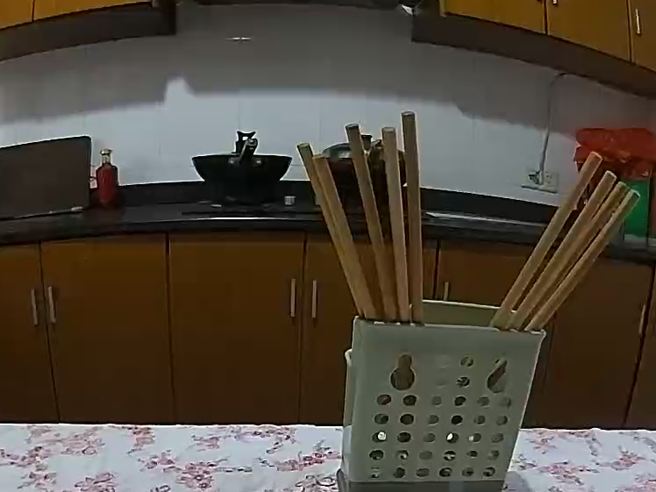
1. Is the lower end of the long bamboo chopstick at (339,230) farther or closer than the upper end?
Farther
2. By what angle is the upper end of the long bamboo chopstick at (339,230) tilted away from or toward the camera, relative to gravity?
23° toward
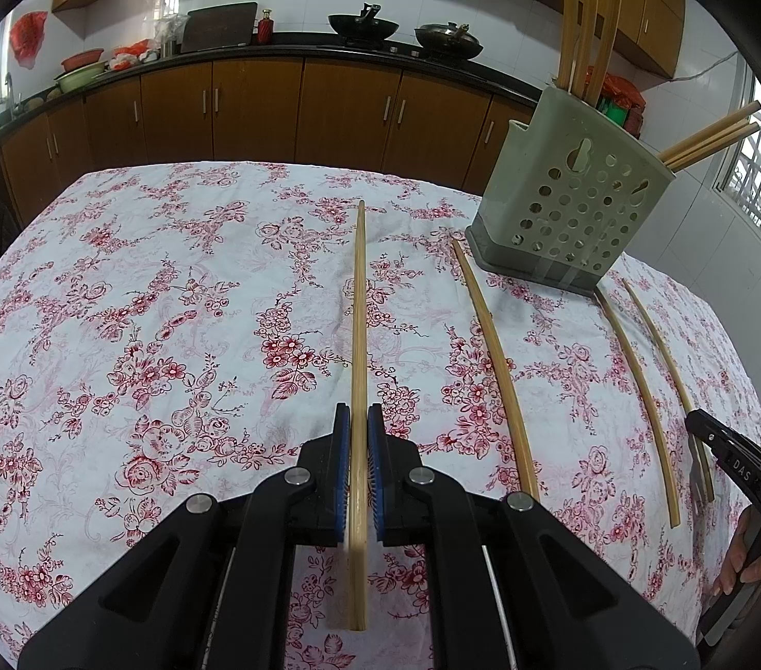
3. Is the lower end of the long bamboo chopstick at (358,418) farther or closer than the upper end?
Closer
